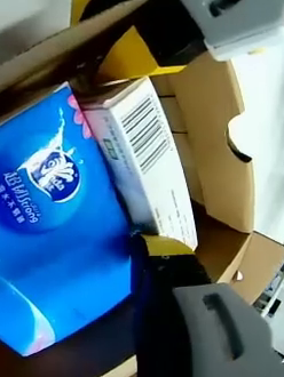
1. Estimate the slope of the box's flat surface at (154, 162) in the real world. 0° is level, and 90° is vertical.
6°
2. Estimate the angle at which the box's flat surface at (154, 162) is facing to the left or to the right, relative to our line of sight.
46° to the right
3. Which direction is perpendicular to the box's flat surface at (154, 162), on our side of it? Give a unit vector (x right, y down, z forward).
(0.68, 0.19, -0.71)
